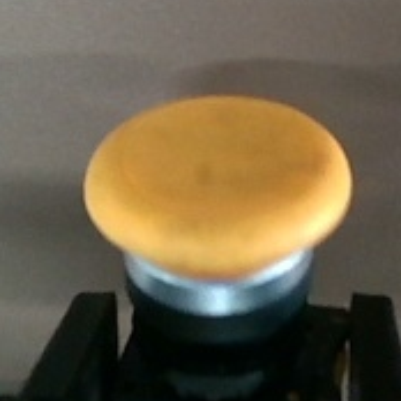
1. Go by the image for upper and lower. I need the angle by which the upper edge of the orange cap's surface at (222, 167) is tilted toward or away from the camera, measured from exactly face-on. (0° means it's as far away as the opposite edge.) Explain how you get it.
Normal (right, down, forward): (-0.07, -0.75, -0.66)
Result: away from the camera by 51°
